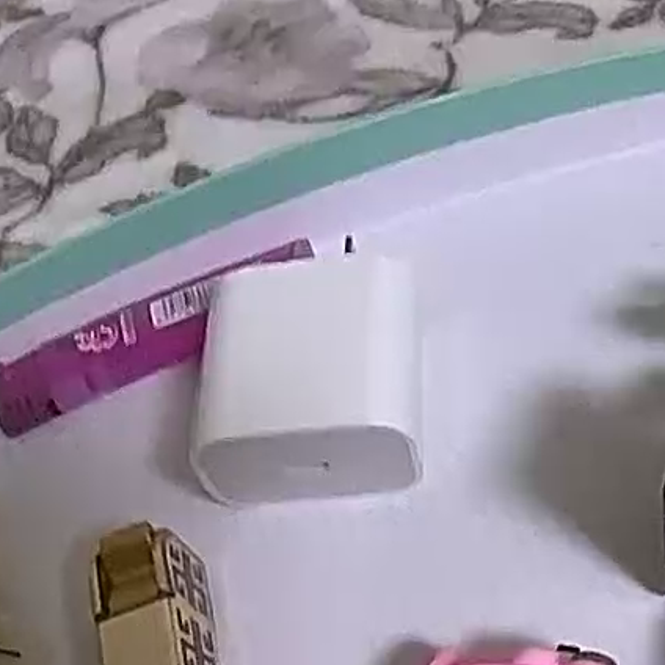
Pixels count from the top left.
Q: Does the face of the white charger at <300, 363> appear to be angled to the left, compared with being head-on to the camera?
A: yes
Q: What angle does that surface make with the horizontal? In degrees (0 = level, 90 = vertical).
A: 1°
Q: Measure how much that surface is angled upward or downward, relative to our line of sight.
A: upward by 36°
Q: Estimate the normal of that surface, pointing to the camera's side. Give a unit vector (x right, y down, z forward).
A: (-0.19, -0.60, -0.78)
